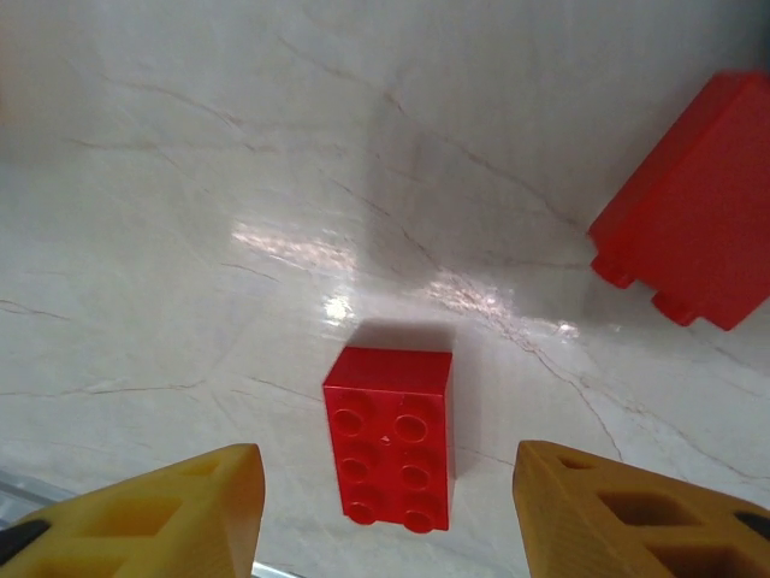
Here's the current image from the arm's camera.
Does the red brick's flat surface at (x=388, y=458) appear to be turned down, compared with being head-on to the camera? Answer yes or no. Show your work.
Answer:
Normal (right, down, forward): x=-0.23, y=0.38, z=-0.90
Result: yes
